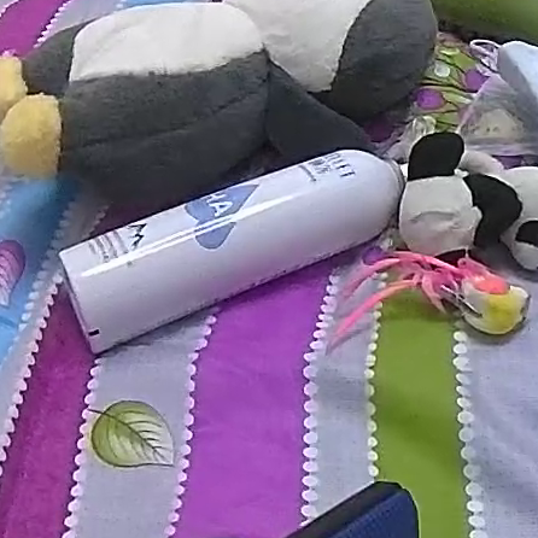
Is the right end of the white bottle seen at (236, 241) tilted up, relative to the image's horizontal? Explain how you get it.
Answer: Ends: right (402, 176); left (74, 310)
Result: Yes
